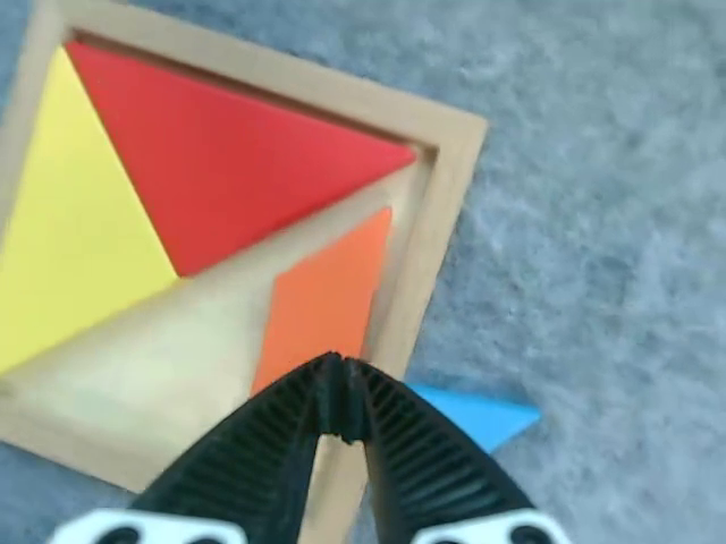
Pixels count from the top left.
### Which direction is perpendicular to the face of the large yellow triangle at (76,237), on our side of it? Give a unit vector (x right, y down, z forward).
[-0.10, 0.05, -0.99]

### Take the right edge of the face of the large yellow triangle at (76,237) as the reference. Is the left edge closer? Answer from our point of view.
No.

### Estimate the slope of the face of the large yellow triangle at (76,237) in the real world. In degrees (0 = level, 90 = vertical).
1 degree.

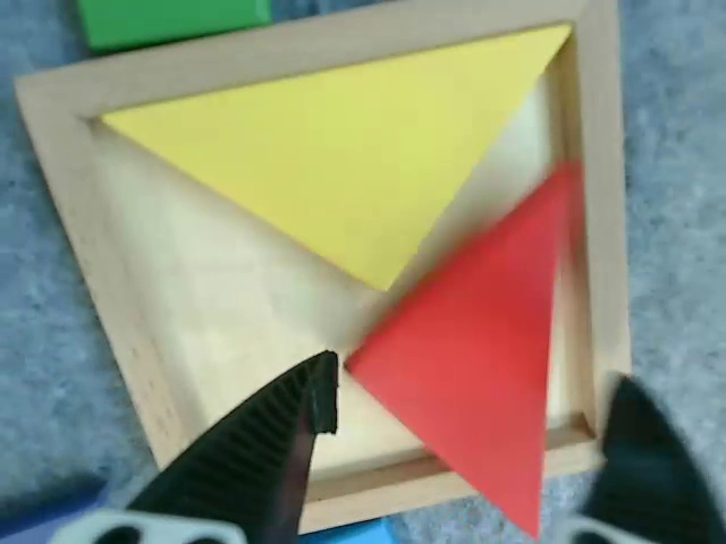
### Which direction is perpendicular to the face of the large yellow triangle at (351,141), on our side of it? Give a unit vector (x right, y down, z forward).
[0.08, 0.28, -0.96]

